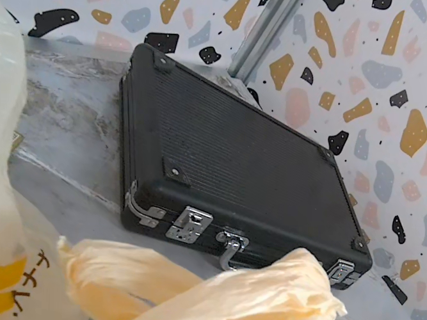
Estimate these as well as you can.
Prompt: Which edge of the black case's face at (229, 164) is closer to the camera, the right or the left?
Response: the left edge

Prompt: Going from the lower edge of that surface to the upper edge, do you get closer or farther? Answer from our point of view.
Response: farther

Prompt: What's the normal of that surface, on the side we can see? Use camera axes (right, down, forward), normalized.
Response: x=0.52, y=-0.67, z=-0.52

